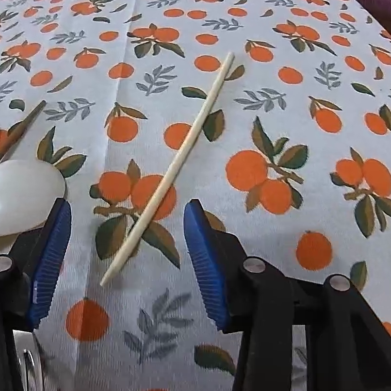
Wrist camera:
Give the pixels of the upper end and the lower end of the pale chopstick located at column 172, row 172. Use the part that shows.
column 233, row 53 and column 103, row 287
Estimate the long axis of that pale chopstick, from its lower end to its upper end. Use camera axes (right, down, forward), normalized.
(0.39, -0.80, 0.46)
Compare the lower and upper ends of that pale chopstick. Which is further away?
The upper end
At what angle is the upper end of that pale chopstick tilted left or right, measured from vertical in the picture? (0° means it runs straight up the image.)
29 deg right
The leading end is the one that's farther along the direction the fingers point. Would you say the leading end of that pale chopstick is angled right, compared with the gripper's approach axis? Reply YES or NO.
YES
